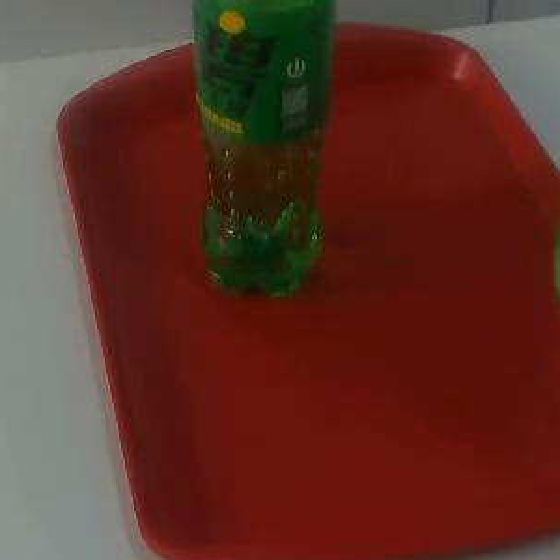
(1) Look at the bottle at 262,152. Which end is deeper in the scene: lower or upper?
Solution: lower
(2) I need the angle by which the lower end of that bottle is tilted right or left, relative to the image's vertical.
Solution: left by 1 degree
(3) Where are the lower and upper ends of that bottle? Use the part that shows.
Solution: 260,293 and 265,0
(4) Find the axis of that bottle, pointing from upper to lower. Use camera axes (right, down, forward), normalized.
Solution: x=-0.02, y=0.68, z=0.73
